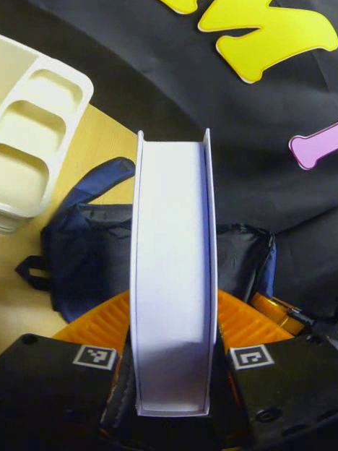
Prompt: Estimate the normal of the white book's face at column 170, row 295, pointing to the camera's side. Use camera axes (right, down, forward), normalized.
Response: x=0.01, y=-0.26, z=-0.97

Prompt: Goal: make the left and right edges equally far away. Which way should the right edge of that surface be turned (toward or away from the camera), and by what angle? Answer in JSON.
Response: {"turn": "toward", "degrees": 1}

